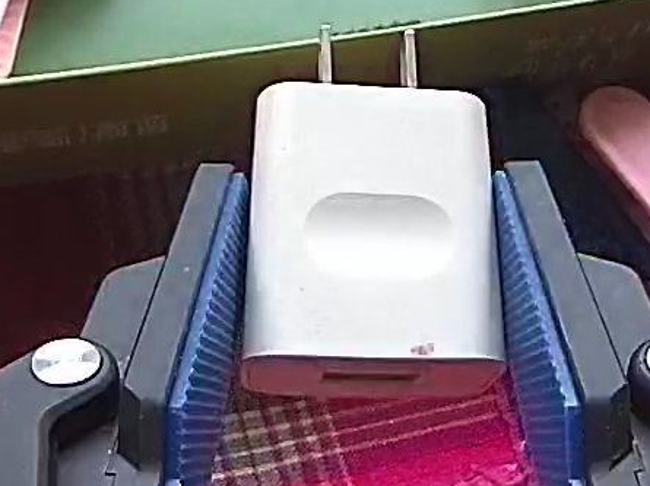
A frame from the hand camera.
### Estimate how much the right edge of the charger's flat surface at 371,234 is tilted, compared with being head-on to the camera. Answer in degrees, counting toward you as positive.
-6

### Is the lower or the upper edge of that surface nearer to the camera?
the lower edge

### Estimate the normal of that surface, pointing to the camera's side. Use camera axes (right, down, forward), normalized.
x=0.05, y=-0.38, z=-0.92

